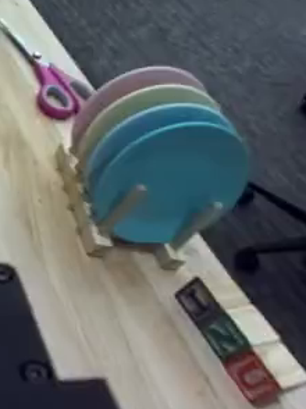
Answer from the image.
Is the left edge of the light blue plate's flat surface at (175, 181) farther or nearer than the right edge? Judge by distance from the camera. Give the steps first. Normal (right, down, forward): [0.35, 0.56, -0.75]
Result: Nearer.
